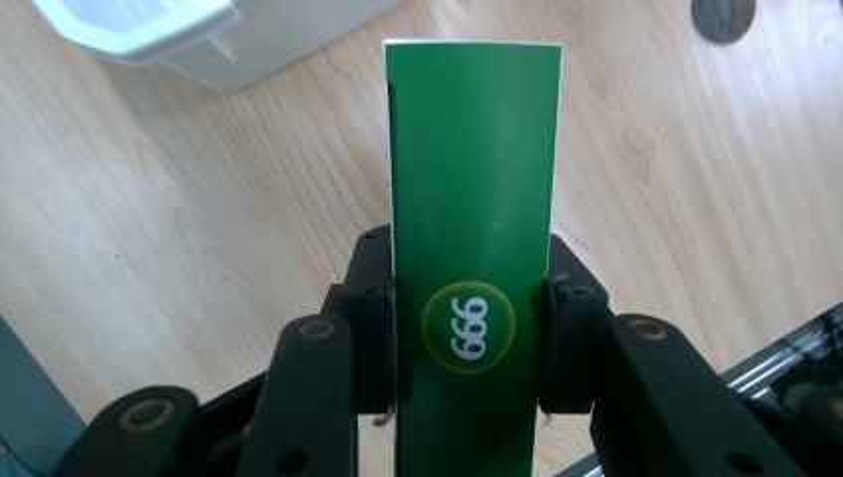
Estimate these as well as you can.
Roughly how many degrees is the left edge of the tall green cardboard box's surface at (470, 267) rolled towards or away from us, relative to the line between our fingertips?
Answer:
Away by 1 degree.
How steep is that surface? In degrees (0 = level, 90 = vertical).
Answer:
9 degrees.
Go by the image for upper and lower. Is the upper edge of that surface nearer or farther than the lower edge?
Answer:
Nearer.
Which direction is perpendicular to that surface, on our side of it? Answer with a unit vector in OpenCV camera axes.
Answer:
[-0.01, 0.20, -0.98]
